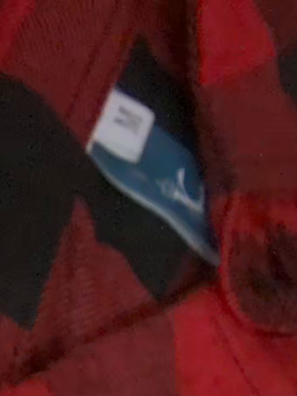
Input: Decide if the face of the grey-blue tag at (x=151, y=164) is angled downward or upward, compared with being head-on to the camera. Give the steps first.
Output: Normal (right, down, forward): (0.53, -0.41, -0.74)
Result: Up
